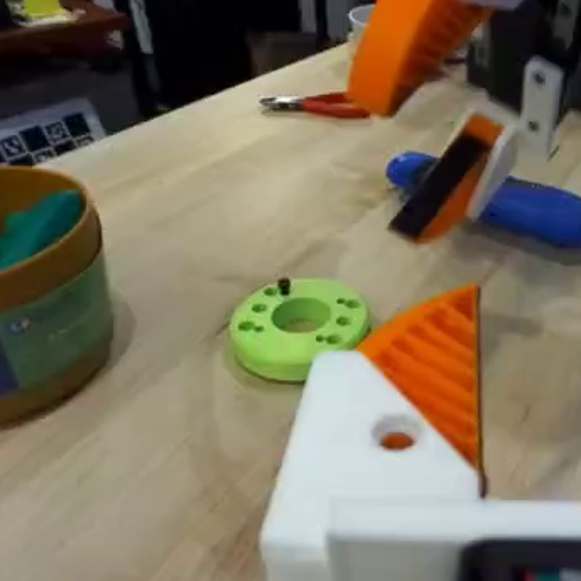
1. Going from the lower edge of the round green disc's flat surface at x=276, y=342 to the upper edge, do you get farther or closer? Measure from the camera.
Farther.
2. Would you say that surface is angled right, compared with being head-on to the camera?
No.
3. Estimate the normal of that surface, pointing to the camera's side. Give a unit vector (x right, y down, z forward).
[-0.10, -0.80, -0.60]
